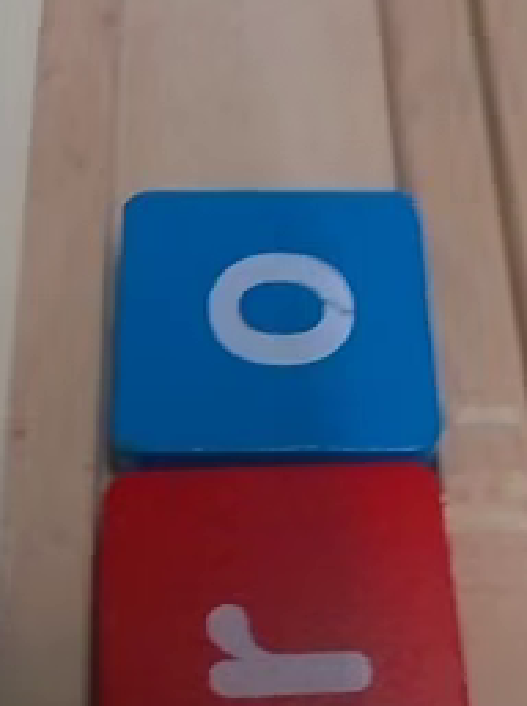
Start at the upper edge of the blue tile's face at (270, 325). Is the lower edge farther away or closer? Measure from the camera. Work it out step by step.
Normal (right, down, forward): [0.02, -0.53, -0.85]
Result: Closer

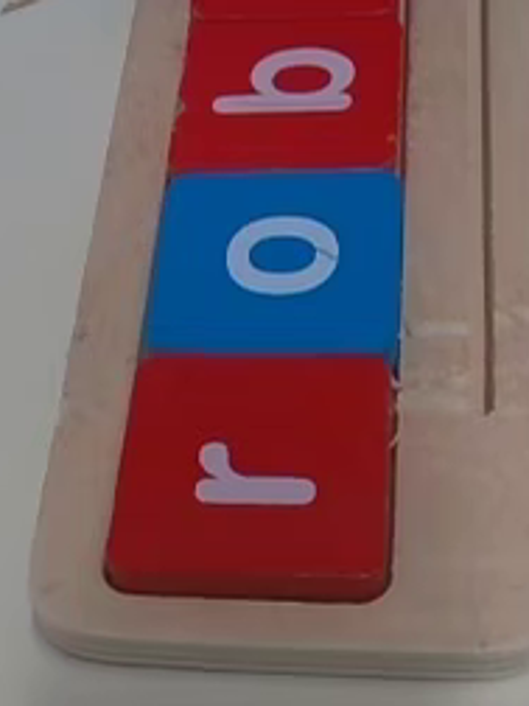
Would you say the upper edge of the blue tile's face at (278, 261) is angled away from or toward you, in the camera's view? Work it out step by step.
Normal (right, down, forward): [-0.07, -0.66, -0.75]
Result: Away

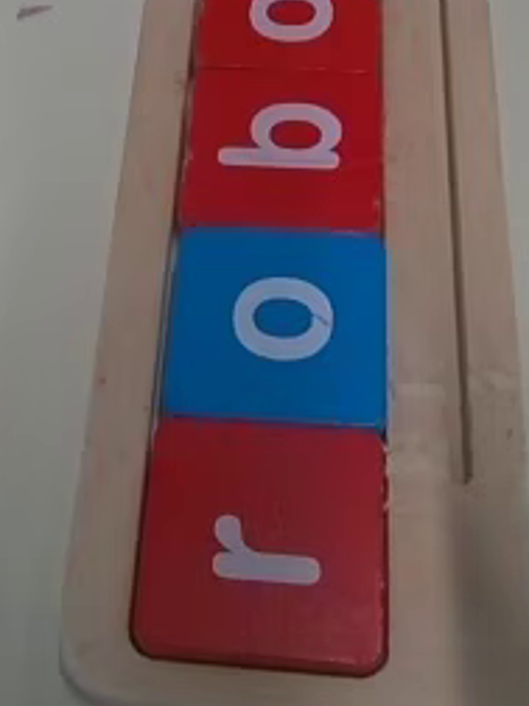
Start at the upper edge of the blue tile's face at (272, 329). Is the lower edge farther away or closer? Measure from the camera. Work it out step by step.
Normal (right, down, forward): [0.00, -0.44, -0.90]
Result: Closer

